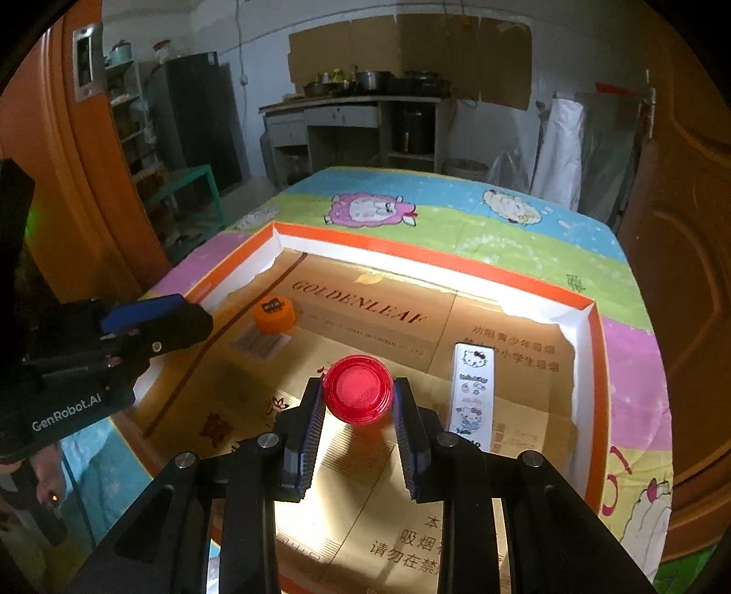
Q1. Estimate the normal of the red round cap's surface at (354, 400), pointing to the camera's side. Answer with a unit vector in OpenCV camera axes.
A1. (-0.09, -0.42, -0.91)

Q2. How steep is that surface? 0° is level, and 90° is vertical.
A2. 24°.

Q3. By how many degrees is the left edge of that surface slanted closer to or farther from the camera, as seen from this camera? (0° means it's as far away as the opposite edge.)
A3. 7° farther.

